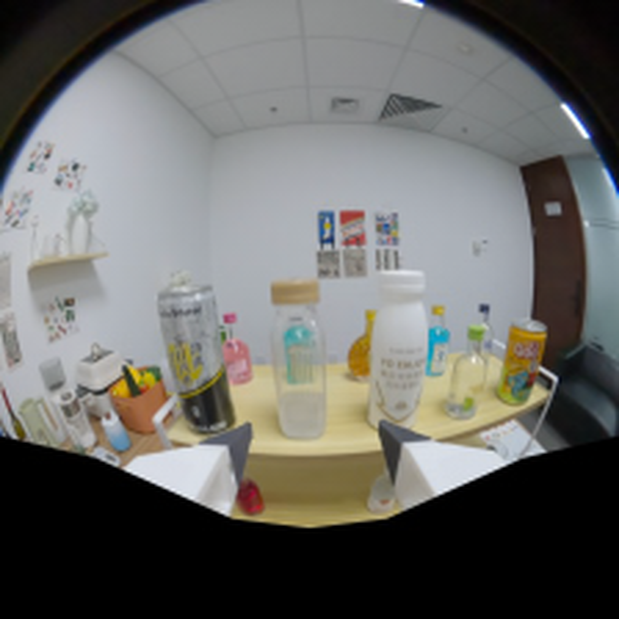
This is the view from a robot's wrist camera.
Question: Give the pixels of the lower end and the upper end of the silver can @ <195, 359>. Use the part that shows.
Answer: <217, 431> and <182, 286>

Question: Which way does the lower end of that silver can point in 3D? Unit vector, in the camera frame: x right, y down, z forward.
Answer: x=0.07, y=0.97, z=0.22

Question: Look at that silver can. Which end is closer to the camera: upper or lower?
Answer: the upper end

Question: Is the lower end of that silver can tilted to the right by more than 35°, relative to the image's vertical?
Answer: nope

